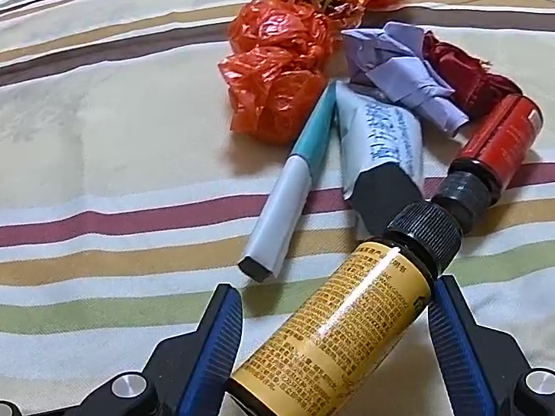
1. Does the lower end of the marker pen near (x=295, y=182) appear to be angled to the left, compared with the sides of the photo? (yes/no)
yes
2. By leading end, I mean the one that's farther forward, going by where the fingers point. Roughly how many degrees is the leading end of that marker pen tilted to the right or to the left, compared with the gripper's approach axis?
right by 16 degrees
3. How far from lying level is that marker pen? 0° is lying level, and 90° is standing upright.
2 degrees
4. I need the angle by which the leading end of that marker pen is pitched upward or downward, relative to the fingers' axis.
up by 29 degrees
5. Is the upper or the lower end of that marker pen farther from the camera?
upper
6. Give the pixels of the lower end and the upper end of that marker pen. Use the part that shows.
(x=253, y=280) and (x=338, y=84)
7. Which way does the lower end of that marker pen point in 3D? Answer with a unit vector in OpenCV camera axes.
(-0.32, 0.72, -0.62)
